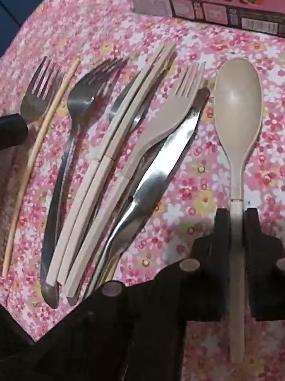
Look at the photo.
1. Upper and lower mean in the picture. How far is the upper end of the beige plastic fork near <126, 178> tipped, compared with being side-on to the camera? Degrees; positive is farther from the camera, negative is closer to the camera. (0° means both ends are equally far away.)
-5
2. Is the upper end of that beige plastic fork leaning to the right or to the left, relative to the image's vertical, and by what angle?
to the right by 31 degrees
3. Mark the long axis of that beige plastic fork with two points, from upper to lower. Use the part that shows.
<203, 67> and <64, 296>
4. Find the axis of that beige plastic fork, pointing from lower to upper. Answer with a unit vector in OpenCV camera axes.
[0.53, -0.84, -0.07]
